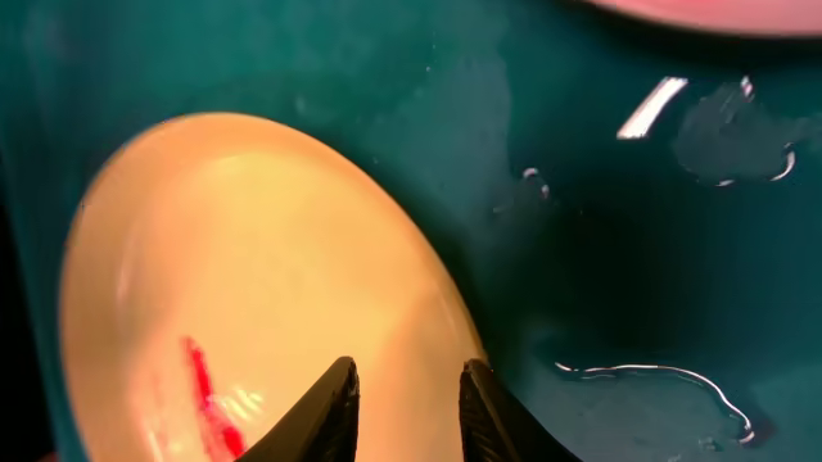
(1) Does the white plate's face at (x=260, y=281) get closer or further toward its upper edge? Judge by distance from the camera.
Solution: Closer
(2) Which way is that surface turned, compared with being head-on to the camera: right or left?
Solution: Left
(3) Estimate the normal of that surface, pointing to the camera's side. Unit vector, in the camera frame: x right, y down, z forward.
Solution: [-0.37, 0.10, -0.92]
